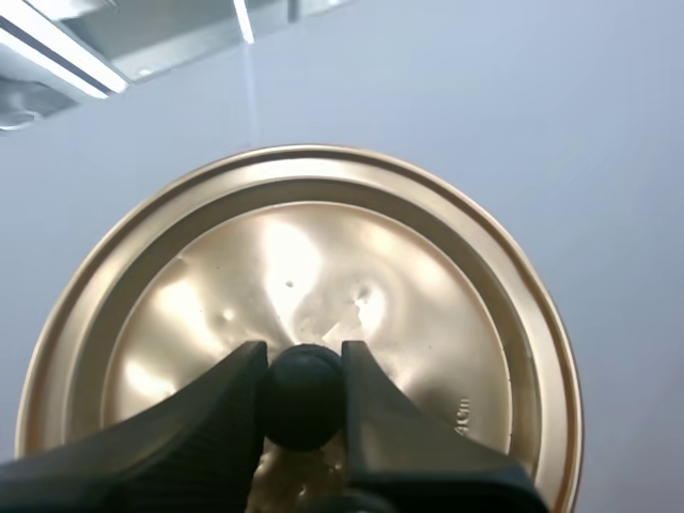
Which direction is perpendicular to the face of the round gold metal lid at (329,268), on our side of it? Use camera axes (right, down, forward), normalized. (-0.02, -0.17, -0.98)
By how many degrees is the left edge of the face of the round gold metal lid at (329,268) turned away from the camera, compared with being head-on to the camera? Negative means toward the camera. 3
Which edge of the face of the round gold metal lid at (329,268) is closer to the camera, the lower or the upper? Lower.
